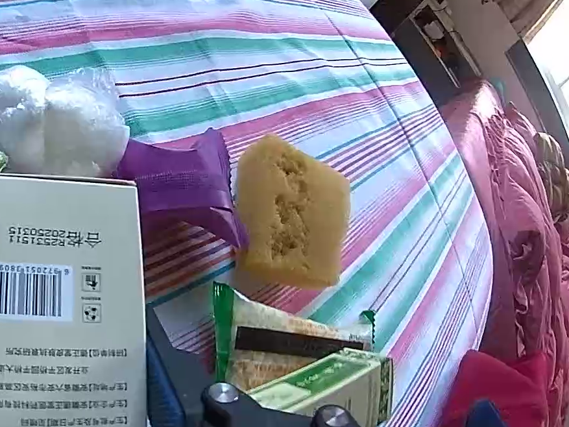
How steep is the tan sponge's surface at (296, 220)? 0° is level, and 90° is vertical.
10 degrees

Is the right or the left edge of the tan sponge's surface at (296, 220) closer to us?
Left

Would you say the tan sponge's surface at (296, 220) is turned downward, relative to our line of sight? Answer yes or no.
No

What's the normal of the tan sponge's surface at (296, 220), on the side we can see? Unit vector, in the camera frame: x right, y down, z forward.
[0.58, -0.29, -0.76]

